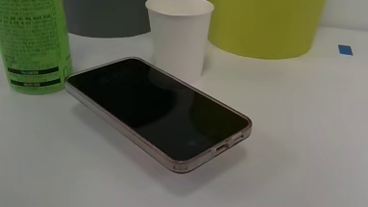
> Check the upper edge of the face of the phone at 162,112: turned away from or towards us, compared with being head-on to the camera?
away
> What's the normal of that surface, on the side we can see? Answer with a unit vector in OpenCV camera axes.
(0.01, -0.86, -0.51)
